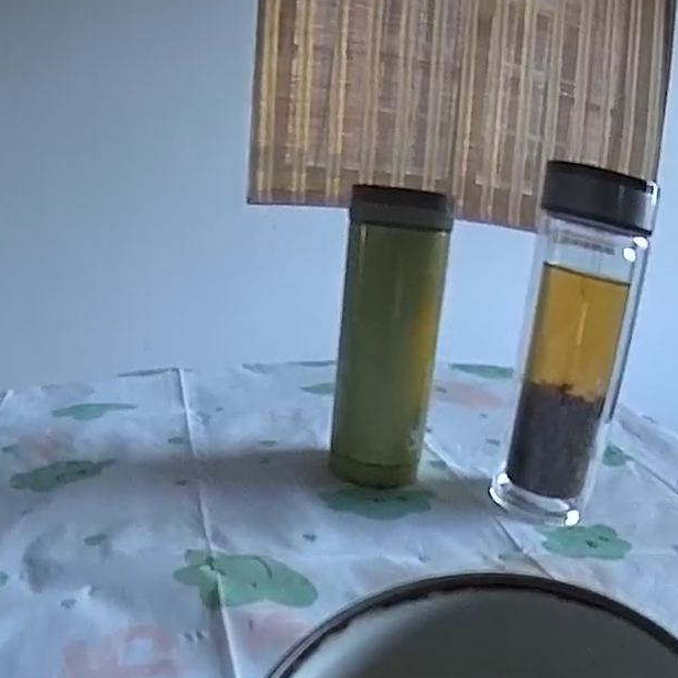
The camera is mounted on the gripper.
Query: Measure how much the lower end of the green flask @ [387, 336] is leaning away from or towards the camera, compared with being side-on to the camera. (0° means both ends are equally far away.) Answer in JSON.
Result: {"direction": "away", "degrees": 12}
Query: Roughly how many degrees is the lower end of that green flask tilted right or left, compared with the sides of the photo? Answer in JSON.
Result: {"direction": "left", "degrees": 8}
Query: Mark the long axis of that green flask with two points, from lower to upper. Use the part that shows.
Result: [365, 487] and [408, 188]
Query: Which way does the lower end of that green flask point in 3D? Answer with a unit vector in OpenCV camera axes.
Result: x=-0.11, y=0.97, z=0.20
